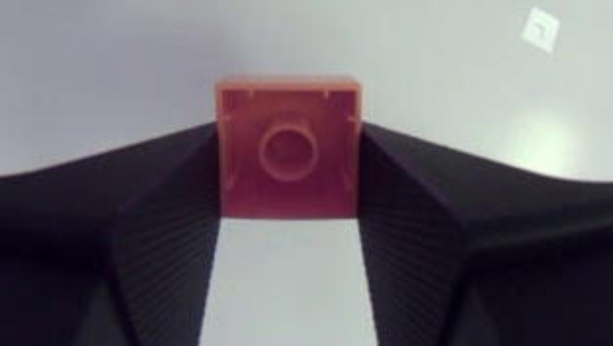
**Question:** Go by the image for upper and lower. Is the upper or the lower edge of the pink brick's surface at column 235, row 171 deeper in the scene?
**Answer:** lower

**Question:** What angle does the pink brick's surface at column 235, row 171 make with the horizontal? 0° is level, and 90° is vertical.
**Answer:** 6°

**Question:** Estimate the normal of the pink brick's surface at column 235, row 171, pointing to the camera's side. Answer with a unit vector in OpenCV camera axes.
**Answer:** (-0.01, 0.32, -0.95)

